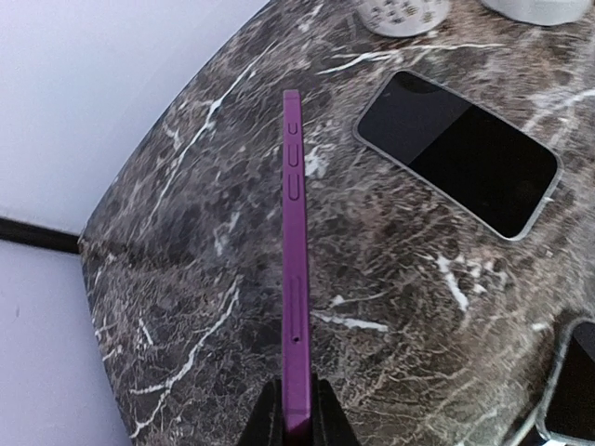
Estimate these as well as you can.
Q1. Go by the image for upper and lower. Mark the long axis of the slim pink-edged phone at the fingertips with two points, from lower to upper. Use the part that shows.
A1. (296, 438) and (293, 90)

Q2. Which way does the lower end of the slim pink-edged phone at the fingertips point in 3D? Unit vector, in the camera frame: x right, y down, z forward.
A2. x=0.01, y=0.87, z=-0.50

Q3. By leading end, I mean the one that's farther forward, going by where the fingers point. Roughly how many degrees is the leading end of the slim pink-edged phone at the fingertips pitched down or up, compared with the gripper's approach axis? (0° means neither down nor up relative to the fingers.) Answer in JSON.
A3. {"direction": "up", "degrees": 36}

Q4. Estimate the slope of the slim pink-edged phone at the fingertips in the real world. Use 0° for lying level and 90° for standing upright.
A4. 13 deg.

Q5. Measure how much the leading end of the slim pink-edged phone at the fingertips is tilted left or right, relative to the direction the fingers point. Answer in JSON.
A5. {"direction": "right", "degrees": 1}

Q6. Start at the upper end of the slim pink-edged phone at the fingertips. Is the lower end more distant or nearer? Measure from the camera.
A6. Nearer.

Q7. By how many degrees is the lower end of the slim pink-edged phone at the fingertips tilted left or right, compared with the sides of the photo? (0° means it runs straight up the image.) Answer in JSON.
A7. {"direction": "right", "degrees": 1}

